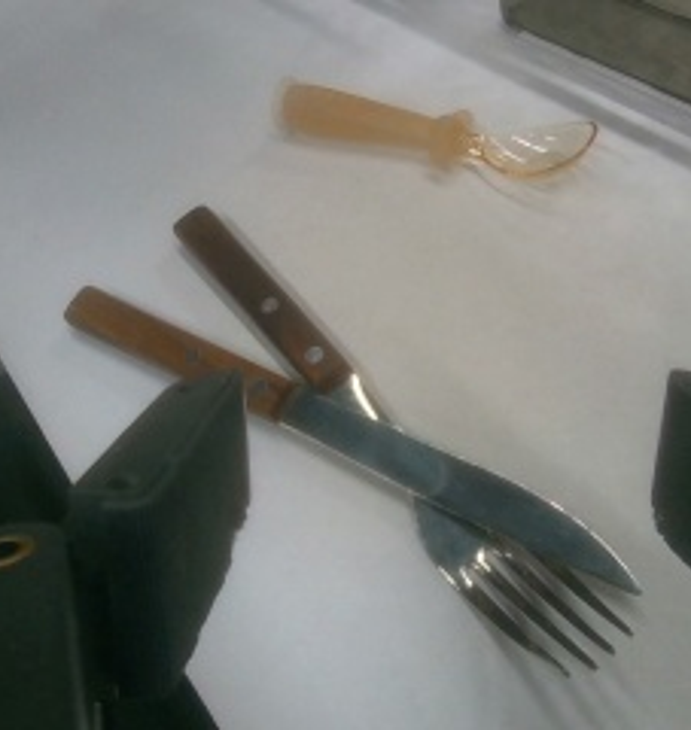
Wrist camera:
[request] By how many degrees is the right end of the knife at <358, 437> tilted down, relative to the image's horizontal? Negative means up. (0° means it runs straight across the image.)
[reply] 26
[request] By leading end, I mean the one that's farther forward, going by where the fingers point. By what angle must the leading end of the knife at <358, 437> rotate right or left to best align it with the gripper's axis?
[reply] Turn it right by 60 deg
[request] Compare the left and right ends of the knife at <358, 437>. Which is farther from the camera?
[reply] Left
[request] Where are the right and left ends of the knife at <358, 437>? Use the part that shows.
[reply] <642, 577> and <74, 296>
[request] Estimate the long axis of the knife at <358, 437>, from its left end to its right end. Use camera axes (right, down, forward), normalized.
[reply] [0.82, 0.37, -0.44]
